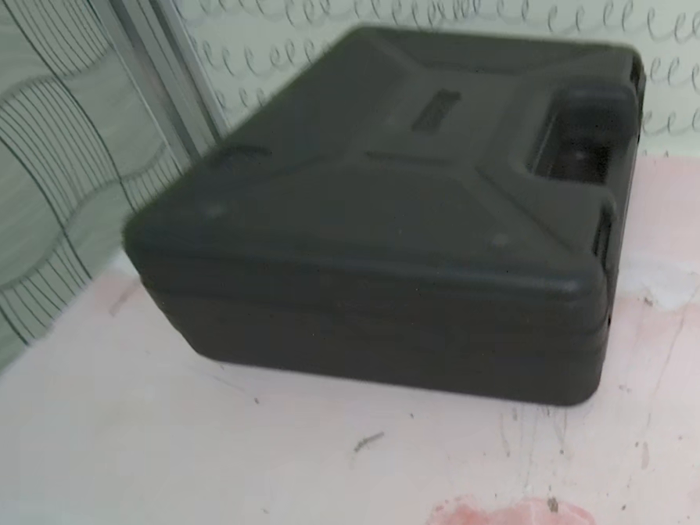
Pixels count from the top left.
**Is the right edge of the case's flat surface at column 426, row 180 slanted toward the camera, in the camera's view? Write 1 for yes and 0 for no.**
1

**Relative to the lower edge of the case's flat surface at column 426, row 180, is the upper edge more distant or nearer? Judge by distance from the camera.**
more distant

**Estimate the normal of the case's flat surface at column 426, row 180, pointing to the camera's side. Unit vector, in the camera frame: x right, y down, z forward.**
x=-0.26, y=-0.82, z=-0.51

